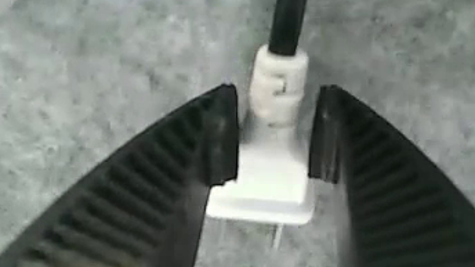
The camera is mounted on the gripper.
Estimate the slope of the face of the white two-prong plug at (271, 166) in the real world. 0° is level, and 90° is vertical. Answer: 1 degree.
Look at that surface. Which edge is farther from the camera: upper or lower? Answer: The lower edge.
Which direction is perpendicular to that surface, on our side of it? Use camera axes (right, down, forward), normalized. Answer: x=-0.04, y=0.56, z=-0.83
